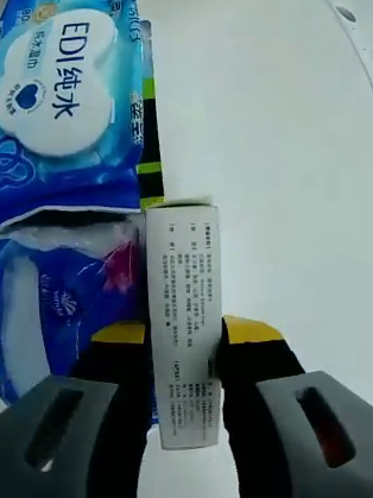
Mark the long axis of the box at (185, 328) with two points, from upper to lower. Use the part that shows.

(184, 204) and (187, 448)

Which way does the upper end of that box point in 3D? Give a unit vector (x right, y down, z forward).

x=-0.01, y=-1.00, z=0.01

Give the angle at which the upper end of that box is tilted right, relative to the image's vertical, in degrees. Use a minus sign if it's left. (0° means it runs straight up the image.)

-1

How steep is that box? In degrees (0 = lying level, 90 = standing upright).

3 degrees

